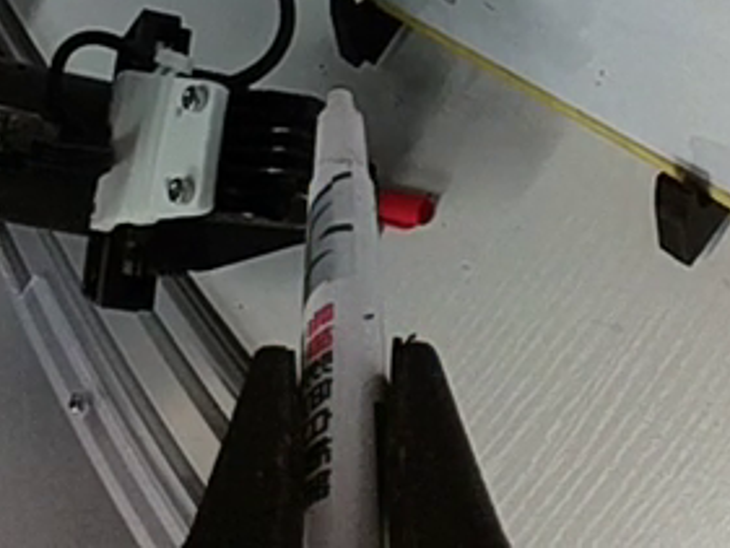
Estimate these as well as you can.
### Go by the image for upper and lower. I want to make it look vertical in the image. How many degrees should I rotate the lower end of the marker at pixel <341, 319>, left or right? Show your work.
Ends: lower <340, 547>; upper <343, 92>
Result: 0°.

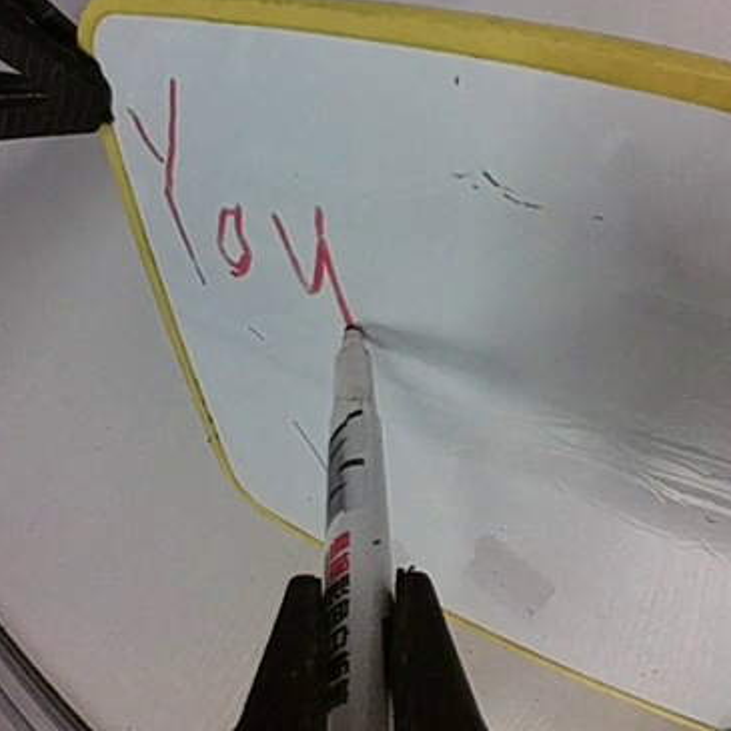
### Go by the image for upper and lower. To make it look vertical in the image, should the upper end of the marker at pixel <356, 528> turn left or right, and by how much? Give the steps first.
Ends: upper <355, 327>; lower <358, 730>
Result: 0°.

